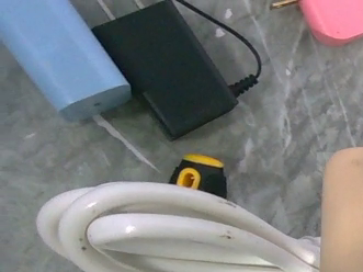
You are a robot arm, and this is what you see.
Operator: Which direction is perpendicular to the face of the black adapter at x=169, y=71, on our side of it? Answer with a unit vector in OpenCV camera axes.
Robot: (0.04, -0.11, -0.99)
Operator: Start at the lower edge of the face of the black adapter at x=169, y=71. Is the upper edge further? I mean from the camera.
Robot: yes
